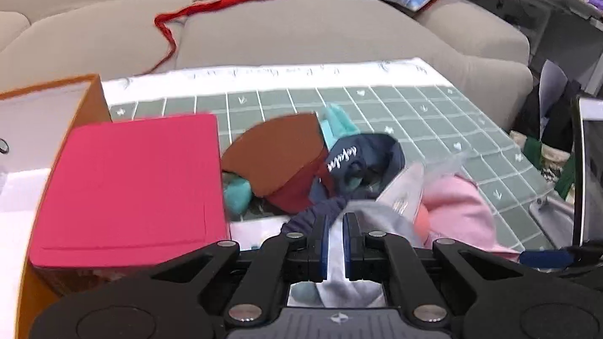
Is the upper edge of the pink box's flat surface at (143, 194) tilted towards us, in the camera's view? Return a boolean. false
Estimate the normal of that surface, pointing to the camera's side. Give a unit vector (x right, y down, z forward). [0.09, -0.71, -0.70]
